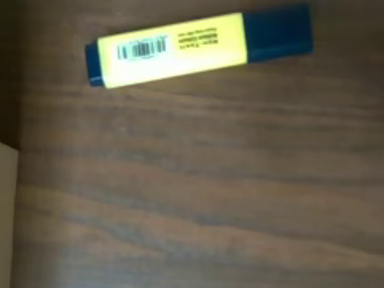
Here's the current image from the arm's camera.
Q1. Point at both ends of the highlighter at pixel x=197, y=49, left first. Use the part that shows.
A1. x=87, y=65 and x=312, y=32

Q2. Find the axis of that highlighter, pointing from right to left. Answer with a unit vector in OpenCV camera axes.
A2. (-0.99, 0.11, 0.03)

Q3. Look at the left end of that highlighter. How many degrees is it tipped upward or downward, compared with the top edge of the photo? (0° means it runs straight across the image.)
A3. downward by 8°

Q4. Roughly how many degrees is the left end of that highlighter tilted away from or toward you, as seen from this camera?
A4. 0°

